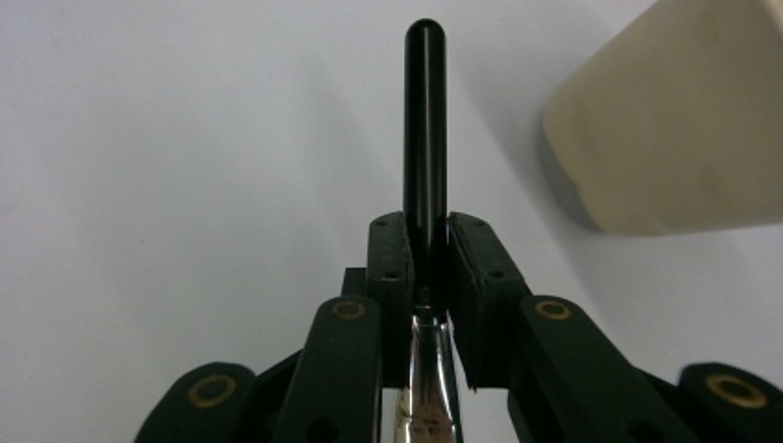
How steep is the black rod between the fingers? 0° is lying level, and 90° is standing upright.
7°

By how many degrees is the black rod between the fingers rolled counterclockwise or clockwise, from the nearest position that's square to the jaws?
counterclockwise by 1°

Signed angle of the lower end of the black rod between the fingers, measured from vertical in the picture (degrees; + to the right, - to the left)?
0

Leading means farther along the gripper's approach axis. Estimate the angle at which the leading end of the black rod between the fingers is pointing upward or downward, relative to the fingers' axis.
upward by 72°

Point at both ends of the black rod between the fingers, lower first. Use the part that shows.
(426, 309) and (425, 19)

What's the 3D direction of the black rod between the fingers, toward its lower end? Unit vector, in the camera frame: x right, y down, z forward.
x=0.00, y=1.00, z=-0.01

